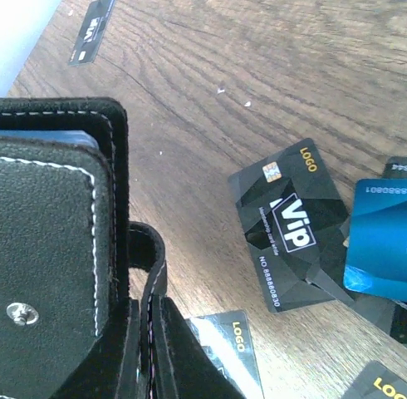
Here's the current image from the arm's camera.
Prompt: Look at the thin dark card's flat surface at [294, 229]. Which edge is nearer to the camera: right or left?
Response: right

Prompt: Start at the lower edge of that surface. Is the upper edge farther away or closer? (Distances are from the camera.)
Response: farther away

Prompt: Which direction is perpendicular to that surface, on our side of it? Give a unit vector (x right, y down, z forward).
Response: [-0.50, -0.26, -0.82]

